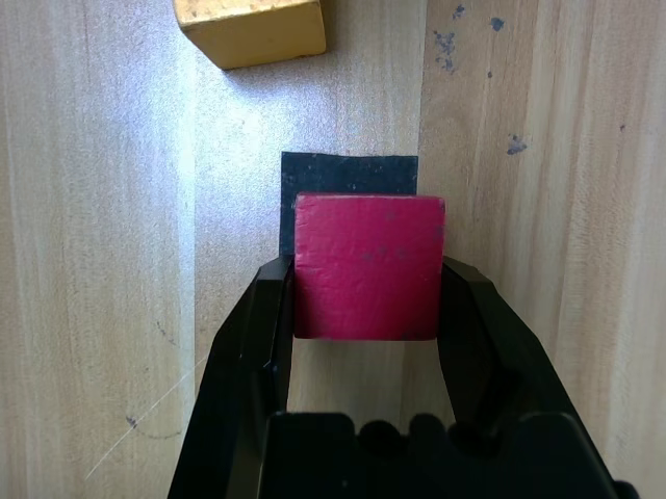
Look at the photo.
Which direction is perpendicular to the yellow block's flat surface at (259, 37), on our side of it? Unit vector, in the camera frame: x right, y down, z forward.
[0.14, 0.99, 0.07]

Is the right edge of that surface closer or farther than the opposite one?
farther

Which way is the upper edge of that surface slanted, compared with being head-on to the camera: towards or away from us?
towards

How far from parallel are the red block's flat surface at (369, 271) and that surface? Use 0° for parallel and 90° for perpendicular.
88°

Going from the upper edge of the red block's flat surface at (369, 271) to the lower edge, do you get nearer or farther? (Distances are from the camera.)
farther

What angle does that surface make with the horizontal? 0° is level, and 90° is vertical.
1°

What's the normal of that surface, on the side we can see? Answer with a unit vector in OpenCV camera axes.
[0.01, 0.10, -0.99]

